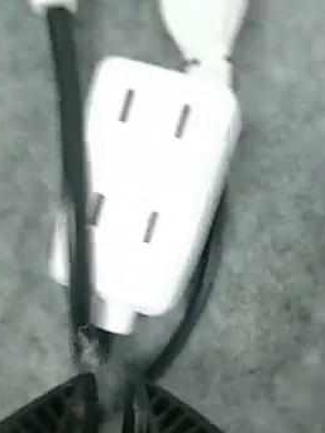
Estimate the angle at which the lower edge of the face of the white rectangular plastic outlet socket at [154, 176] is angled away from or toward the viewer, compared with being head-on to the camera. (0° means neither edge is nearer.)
7° toward

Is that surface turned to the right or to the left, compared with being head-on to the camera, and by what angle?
0°

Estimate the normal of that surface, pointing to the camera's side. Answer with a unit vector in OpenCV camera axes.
(0.01, -0.06, -1.00)

